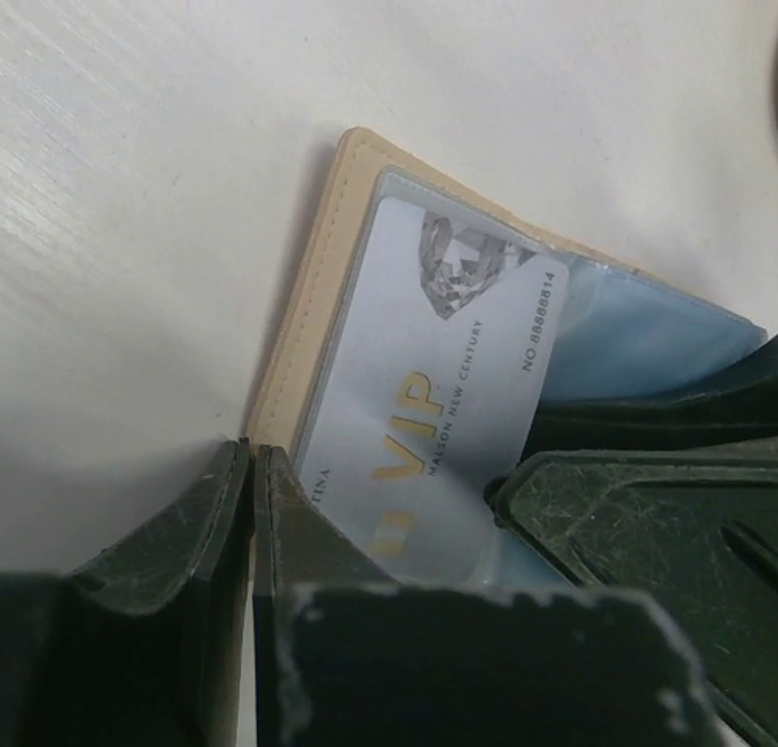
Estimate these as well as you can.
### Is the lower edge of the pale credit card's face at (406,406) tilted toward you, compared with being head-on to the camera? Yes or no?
no

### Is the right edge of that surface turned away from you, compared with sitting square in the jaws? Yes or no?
yes

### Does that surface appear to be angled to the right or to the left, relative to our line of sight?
right

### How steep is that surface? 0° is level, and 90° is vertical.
13°

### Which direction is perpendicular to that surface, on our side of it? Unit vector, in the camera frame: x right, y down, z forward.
x=0.47, y=0.13, z=-0.87

